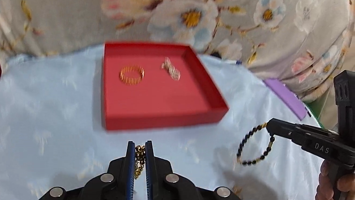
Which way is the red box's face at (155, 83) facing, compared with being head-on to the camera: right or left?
Right.
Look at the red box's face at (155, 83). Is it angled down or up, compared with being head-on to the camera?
Up.
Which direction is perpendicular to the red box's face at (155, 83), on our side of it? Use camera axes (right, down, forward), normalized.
(0.29, -0.65, -0.70)
